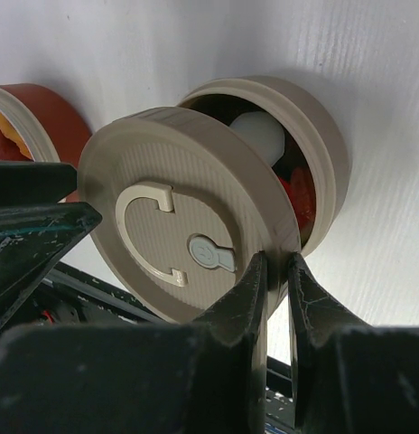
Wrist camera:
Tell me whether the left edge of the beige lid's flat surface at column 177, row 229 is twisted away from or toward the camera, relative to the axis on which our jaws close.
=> away
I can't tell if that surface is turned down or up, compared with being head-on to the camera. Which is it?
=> down
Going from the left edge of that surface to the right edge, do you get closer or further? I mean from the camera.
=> closer
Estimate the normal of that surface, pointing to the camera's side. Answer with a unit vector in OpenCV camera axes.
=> (-0.59, 0.48, -0.65)
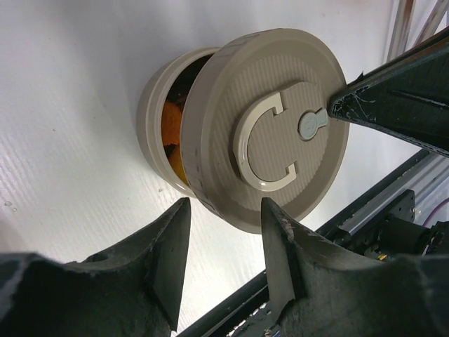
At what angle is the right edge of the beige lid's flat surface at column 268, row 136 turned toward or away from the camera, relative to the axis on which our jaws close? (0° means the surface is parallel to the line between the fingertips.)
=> away by 33°
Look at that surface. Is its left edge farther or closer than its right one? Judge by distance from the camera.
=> closer
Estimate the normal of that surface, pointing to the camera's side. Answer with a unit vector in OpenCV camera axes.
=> (0.54, 0.26, -0.80)
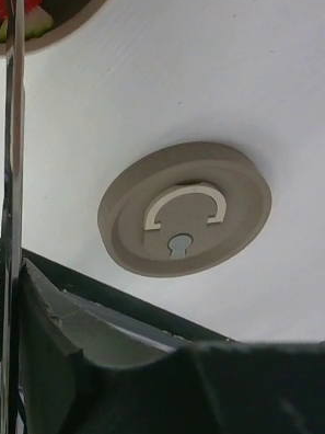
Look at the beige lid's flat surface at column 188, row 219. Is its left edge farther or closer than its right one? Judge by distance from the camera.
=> closer
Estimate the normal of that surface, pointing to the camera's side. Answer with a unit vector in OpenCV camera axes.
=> (0.28, 0.64, -0.71)
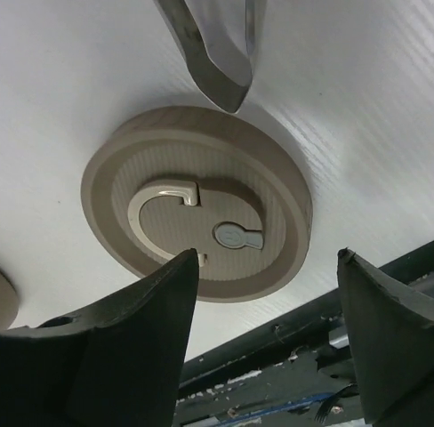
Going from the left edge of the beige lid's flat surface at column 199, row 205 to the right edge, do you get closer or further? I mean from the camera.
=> closer
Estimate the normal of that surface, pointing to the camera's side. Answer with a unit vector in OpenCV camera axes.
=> (-0.28, 0.64, -0.71)
